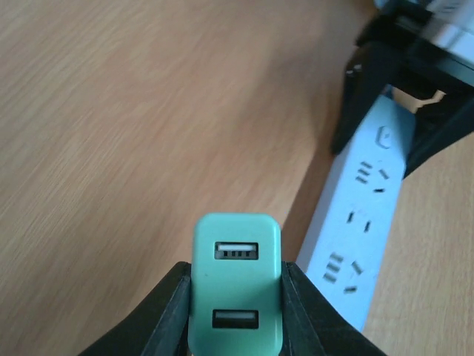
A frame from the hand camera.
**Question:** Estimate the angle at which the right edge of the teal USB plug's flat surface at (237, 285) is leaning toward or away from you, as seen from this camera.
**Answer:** 0°

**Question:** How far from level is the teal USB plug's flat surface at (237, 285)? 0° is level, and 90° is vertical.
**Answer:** 13°

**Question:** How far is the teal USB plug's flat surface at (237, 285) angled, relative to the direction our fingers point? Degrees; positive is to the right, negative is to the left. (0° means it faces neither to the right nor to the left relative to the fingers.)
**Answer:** 0

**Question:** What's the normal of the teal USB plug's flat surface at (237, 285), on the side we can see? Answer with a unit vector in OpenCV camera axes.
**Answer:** [0.00, -0.26, -0.96]

